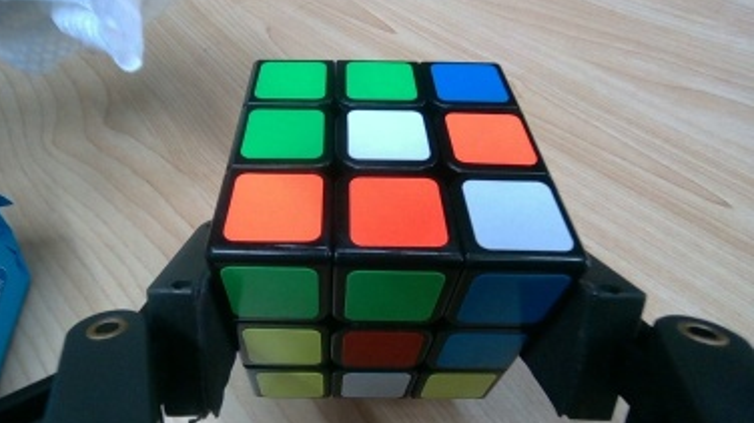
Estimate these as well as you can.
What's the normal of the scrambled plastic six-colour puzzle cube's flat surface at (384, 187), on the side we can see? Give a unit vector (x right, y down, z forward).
[0.11, -0.61, -0.79]
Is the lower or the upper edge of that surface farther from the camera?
the upper edge
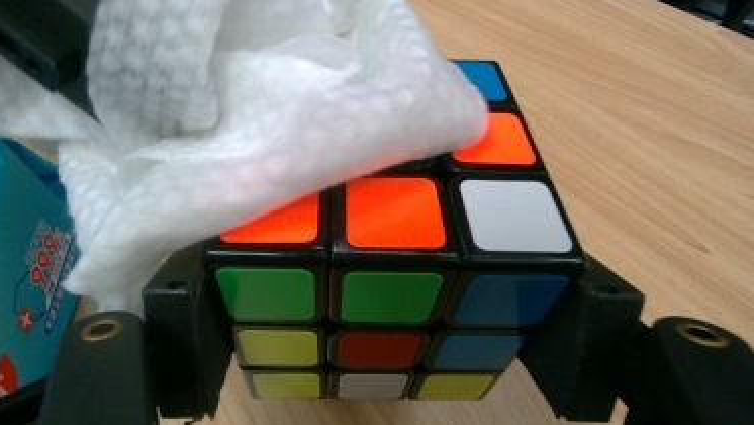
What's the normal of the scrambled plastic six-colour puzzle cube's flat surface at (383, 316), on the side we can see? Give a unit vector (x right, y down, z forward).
[0.07, 0.69, -0.72]
